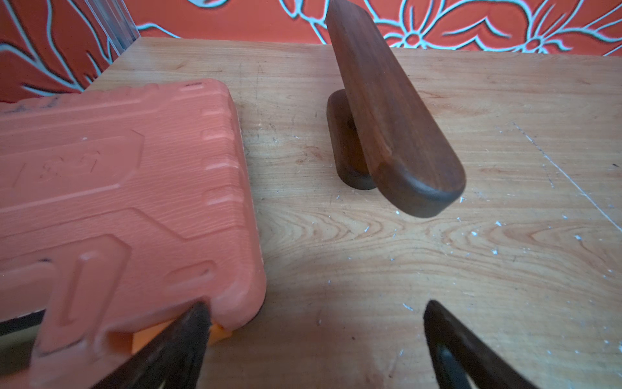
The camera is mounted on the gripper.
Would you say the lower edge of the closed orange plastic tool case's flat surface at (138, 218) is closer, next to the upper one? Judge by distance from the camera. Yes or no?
Yes.
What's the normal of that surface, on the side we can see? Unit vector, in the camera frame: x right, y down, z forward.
[0.04, -0.58, -0.81]
